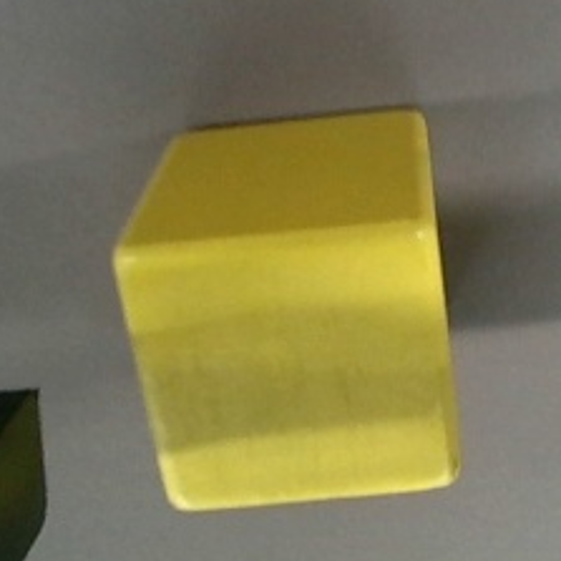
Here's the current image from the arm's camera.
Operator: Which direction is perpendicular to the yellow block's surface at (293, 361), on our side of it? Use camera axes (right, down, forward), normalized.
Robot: (-0.11, 0.49, -0.86)
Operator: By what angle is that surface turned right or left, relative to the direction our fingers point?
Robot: 1 degree left
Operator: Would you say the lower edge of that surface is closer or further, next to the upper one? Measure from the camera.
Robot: further
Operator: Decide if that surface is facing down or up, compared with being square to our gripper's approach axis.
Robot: down
